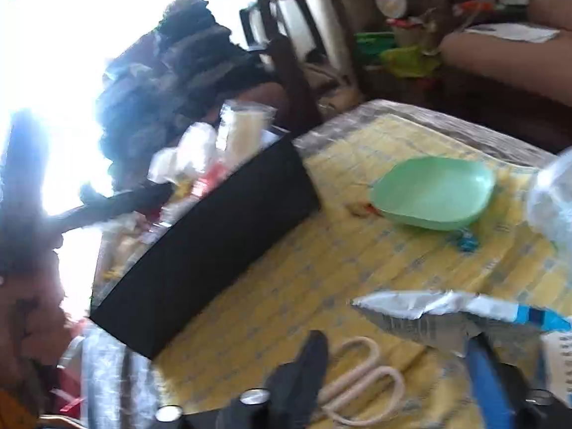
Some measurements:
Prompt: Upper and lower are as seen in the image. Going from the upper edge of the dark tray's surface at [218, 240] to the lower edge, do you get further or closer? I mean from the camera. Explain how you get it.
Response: Normal (right, down, forward): [0.44, 0.40, -0.80]
Result: Further.

